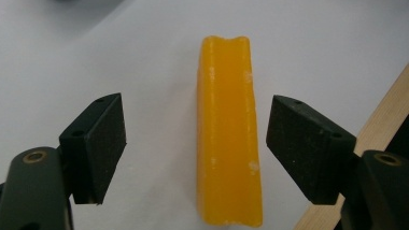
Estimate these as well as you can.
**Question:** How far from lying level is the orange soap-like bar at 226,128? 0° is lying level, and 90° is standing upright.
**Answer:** 2°

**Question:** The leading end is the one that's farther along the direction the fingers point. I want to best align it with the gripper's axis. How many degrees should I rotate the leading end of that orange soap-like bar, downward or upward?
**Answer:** turn it 57° down

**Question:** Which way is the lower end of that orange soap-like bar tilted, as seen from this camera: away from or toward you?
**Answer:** toward

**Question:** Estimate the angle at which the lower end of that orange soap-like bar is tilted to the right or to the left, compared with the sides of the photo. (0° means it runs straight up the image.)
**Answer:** 1° right

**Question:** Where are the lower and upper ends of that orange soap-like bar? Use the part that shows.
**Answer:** 228,225 and 224,35

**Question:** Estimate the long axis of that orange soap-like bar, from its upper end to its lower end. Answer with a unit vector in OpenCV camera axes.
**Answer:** [0.00, 0.96, -0.27]

